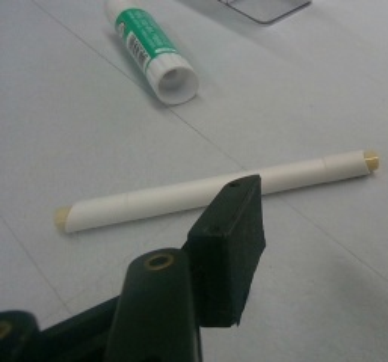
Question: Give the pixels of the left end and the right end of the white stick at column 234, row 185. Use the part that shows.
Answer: column 54, row 219 and column 378, row 158

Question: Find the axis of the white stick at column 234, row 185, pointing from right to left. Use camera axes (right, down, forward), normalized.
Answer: [-0.97, 0.19, 0.14]

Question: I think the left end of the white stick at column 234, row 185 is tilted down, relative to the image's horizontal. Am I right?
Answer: Yes

